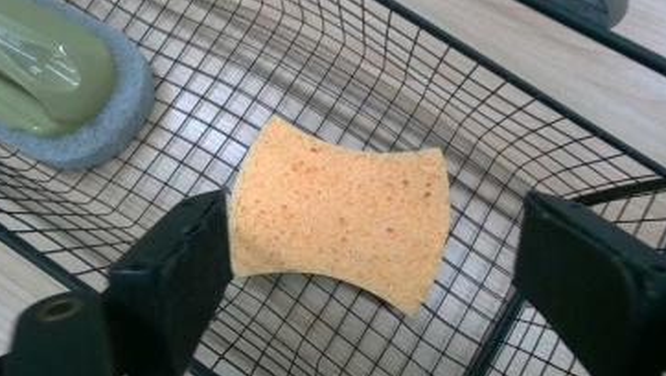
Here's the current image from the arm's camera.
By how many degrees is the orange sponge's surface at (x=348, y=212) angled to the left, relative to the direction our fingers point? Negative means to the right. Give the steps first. Normal (right, down, forward): x=0.00, y=-0.18, z=-0.98
Fingers: x=0.01, y=-0.31, z=0.95
Result: 0
